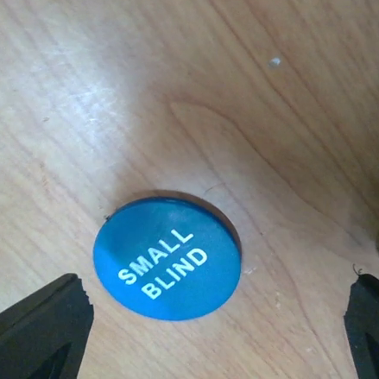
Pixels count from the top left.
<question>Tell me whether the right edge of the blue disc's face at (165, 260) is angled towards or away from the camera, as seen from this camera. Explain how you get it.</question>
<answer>Normal (right, down, forward): x=-0.11, y=0.41, z=-0.91
Result: Towards</answer>
